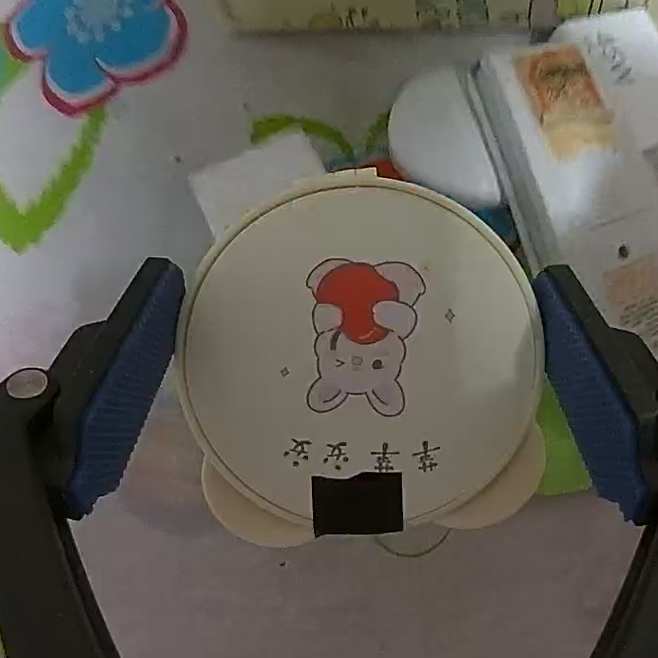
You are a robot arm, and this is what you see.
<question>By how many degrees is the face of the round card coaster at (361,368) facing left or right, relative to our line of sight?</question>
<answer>1° left</answer>
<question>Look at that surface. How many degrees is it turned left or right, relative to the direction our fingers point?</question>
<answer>4° left</answer>
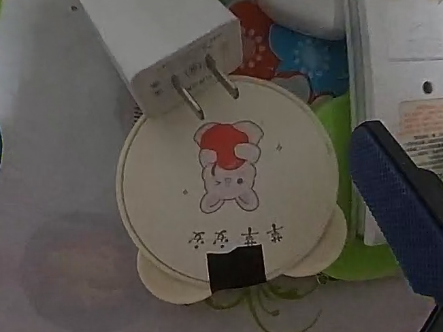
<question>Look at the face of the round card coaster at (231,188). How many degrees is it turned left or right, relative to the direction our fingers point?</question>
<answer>9° left</answer>
